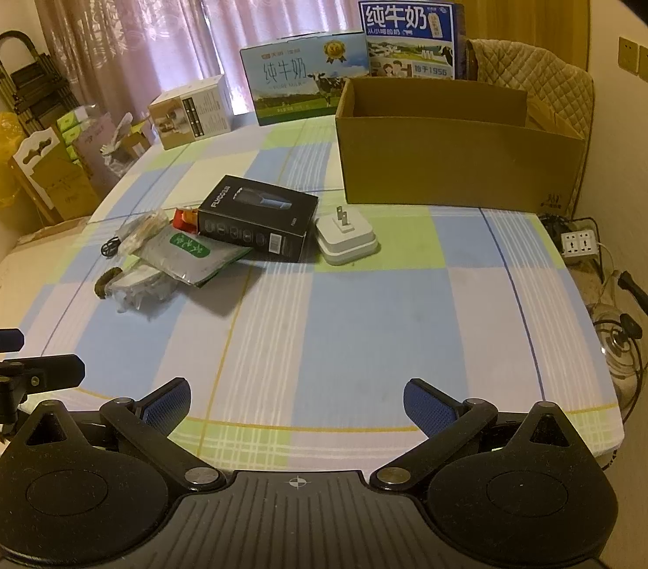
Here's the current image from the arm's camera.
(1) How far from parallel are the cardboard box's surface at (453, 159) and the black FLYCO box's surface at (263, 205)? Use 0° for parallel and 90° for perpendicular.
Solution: 90 deg.
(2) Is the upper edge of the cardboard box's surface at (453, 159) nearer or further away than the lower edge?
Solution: Nearer.
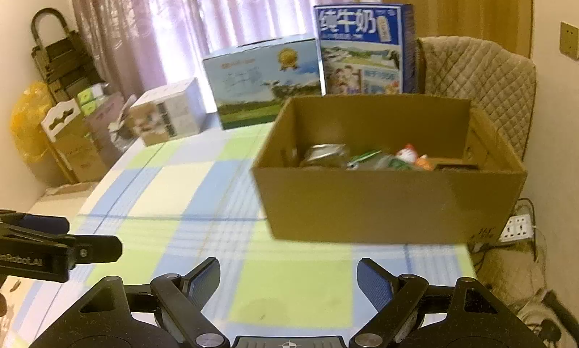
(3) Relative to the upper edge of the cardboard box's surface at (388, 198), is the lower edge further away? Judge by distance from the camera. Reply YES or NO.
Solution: YES
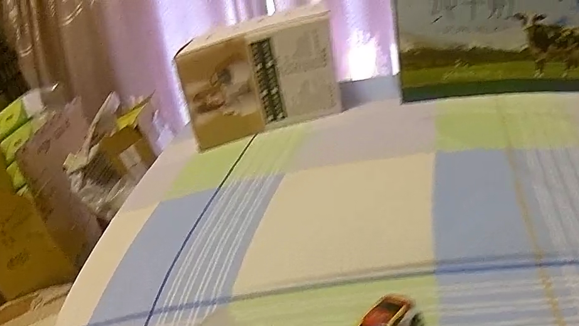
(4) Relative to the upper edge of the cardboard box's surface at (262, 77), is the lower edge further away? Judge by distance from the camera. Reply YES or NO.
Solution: YES
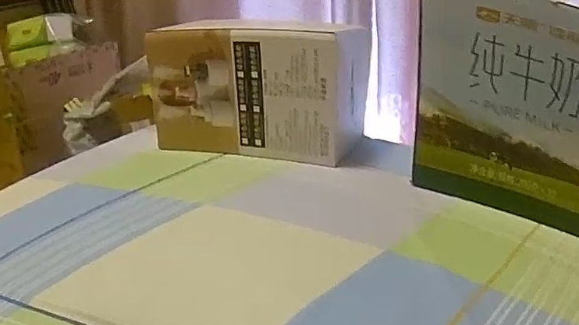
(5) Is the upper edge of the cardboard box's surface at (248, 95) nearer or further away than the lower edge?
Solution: Nearer.
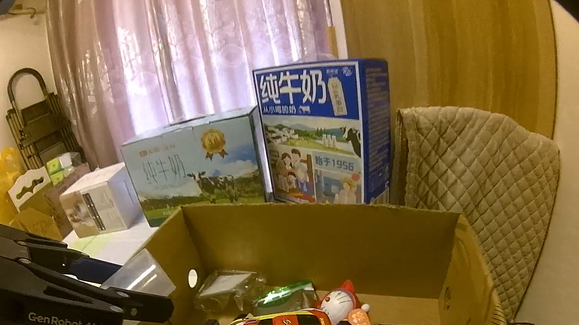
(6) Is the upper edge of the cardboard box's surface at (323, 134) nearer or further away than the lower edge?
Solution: Nearer.
